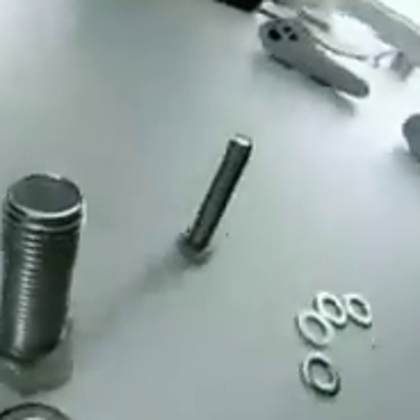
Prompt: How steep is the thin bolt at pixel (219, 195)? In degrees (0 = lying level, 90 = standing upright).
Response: 87 deg.

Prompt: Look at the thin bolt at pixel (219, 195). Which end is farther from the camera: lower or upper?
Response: The lower end.

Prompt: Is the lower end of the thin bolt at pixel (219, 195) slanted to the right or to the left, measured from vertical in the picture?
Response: To the left.

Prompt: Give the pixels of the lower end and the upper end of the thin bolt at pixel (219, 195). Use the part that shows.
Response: (190, 254) and (246, 137)

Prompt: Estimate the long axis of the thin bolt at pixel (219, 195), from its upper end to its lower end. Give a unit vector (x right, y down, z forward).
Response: [-0.36, 0.73, 0.58]

